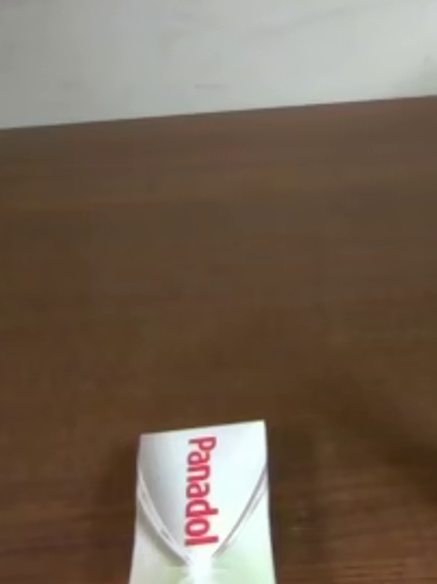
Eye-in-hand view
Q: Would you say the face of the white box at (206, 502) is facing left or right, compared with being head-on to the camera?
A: Left
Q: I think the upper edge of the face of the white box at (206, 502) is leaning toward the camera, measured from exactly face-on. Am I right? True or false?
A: False
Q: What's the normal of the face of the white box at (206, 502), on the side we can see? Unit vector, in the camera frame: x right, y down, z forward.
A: (-0.11, -0.80, -0.59)
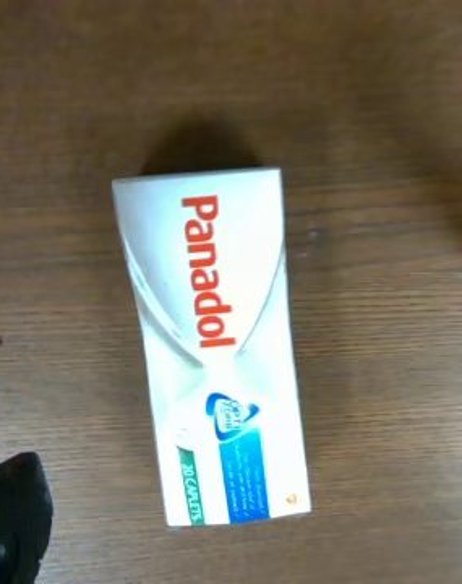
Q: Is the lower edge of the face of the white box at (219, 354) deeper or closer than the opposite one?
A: Deeper
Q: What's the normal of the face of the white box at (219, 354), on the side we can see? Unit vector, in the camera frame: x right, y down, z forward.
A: (-0.06, 0.19, -0.98)
